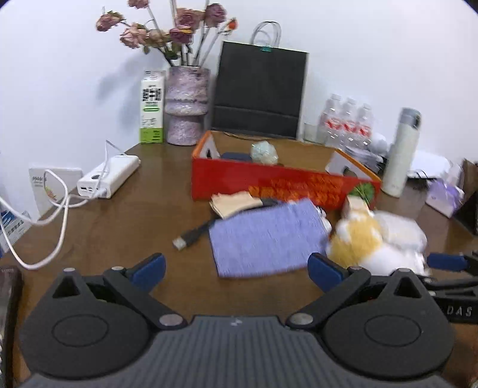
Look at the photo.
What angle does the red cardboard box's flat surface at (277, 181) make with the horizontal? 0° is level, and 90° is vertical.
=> 87 degrees.
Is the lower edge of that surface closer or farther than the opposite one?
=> Farther.
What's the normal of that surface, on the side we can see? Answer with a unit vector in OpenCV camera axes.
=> (0.01, 0.49, -0.87)
